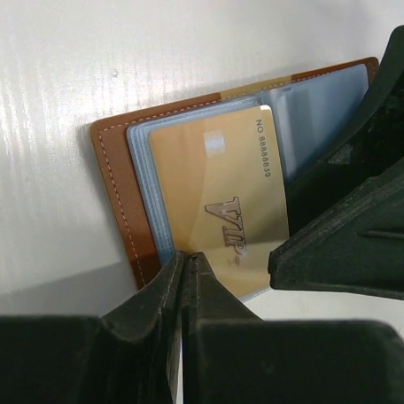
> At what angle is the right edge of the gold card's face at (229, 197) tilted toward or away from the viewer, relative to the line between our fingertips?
21° away
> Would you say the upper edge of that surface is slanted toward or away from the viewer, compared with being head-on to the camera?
Toward
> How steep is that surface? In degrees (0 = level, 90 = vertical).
13°
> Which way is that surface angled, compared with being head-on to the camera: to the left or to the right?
Right
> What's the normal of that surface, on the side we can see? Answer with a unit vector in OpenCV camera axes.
(0.36, 0.18, -0.91)
